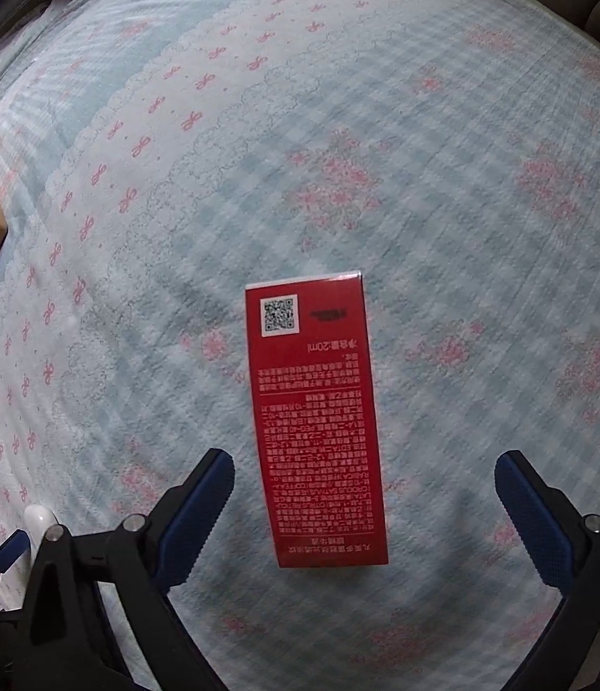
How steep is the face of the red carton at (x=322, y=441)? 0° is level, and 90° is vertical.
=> 3 degrees
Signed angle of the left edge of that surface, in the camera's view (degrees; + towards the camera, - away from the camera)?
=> -11
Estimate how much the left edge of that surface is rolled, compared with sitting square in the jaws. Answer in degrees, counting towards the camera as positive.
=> -4
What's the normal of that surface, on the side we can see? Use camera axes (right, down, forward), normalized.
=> x=-0.25, y=-0.07, z=-0.97
